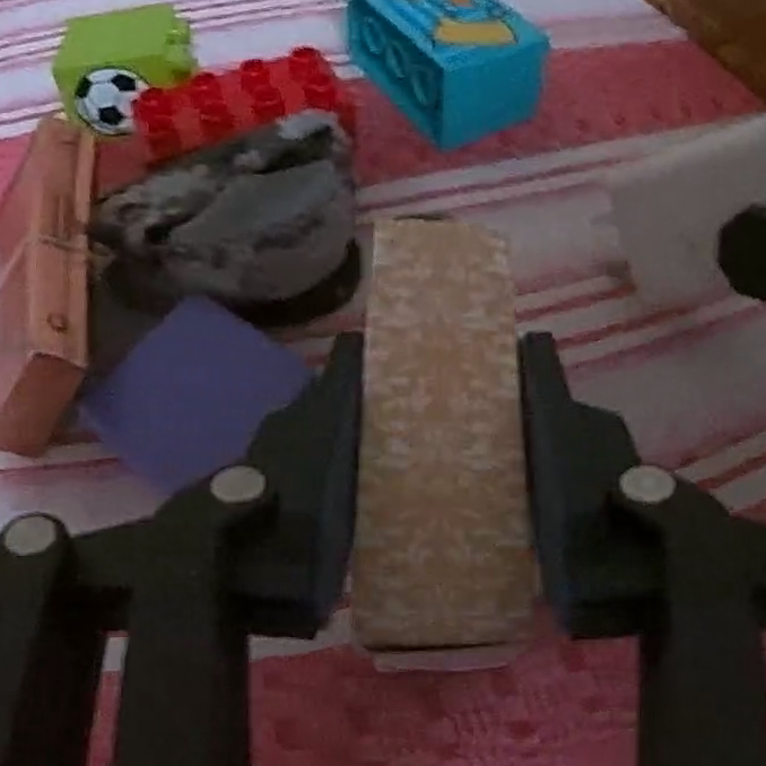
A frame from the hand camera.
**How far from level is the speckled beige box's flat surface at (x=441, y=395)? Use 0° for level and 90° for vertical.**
5 degrees.

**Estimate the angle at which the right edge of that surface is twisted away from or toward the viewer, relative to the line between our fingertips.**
Away by 4 degrees.

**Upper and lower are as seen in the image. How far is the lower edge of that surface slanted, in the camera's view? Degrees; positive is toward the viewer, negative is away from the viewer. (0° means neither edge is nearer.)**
24

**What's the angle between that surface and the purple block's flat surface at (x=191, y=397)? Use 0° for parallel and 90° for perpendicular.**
6 degrees.

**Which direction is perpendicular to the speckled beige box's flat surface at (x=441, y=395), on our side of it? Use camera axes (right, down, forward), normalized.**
[0.02, -0.42, -0.91]

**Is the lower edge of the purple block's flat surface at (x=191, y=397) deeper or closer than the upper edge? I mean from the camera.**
Closer.

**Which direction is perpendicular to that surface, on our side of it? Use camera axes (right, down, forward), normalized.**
[-0.06, -0.48, -0.87]

